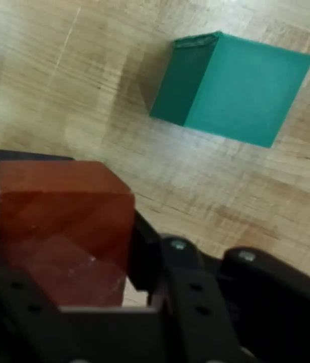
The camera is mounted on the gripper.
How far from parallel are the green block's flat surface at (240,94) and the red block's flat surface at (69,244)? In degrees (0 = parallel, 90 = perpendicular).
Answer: 9°
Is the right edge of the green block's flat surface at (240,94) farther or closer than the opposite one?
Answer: Farther
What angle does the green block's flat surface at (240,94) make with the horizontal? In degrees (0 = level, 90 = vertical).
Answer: 3°
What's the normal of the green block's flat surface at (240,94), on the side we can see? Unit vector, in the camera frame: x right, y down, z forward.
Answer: x=0.32, y=0.33, z=-0.89
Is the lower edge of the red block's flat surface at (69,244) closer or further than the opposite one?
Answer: Further
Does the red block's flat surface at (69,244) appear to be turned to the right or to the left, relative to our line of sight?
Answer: To the right
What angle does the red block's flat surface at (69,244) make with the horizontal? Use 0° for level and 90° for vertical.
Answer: 6°
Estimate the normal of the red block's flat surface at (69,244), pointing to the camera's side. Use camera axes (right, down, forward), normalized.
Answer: x=0.41, y=0.21, z=-0.89
